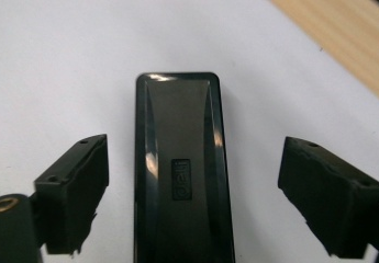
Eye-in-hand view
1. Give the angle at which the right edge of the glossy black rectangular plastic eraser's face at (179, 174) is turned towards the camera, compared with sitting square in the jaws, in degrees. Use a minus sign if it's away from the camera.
0
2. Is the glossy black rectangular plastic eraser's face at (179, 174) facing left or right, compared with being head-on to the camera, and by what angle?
right by 2 degrees
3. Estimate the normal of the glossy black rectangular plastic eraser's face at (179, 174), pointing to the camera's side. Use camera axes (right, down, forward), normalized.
(0.08, -0.27, -0.96)
